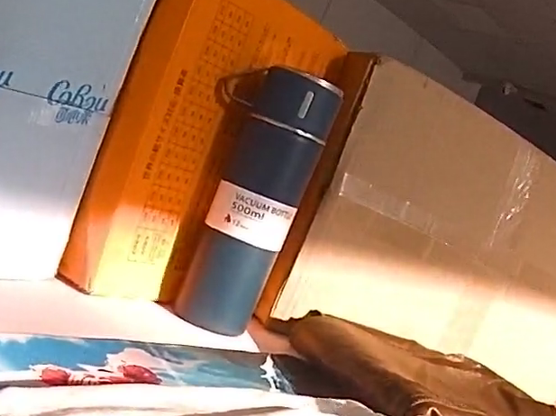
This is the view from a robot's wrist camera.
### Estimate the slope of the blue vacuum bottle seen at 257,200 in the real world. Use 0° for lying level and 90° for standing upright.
88 degrees.

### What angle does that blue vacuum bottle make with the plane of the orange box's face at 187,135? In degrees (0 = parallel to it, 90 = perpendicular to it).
3 degrees.

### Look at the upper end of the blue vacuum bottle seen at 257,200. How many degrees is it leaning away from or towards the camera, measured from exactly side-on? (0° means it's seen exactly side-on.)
Towards by 4 degrees.

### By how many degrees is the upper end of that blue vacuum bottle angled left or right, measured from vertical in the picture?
Right by 22 degrees.

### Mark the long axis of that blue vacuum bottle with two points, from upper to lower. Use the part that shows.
308,73 and 207,329

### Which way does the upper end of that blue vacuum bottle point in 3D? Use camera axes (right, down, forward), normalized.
[0.37, -0.93, -0.07]

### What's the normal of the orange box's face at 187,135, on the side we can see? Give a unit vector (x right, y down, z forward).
[0.72, 0.29, -0.63]

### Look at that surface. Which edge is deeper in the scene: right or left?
Right.

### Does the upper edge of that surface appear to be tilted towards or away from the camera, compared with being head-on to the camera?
Towards.

